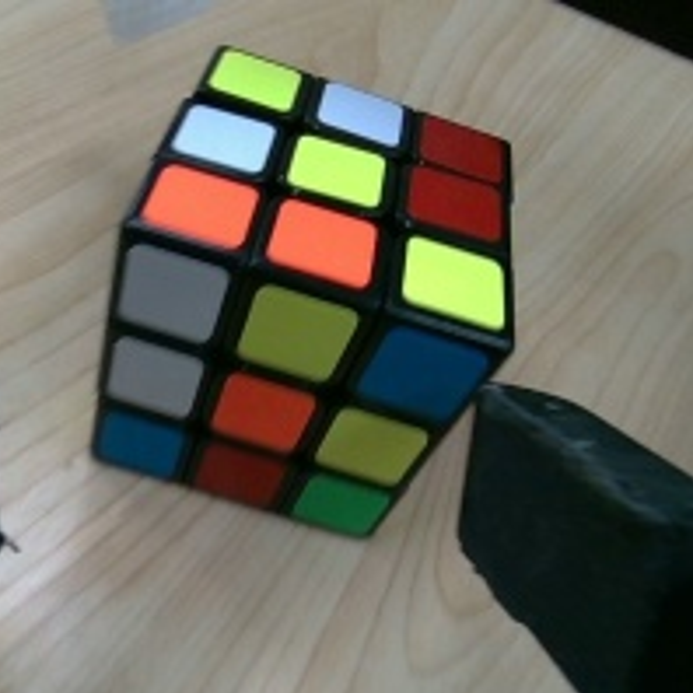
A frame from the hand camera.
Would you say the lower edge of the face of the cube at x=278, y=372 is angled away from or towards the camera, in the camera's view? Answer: Away from the camera.
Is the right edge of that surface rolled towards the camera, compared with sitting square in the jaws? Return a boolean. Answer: True
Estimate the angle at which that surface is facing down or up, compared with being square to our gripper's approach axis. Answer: 29° down.
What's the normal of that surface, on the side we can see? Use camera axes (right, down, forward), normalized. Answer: x=-0.07, y=0.63, z=-0.77
